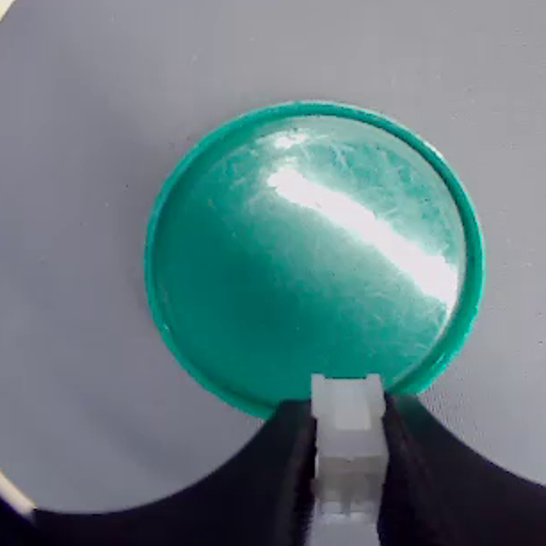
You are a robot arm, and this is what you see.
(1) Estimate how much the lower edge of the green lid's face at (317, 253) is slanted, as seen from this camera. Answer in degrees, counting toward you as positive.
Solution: -7
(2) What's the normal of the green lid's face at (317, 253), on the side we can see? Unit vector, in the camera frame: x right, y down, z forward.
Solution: x=-0.11, y=0.17, z=-0.98
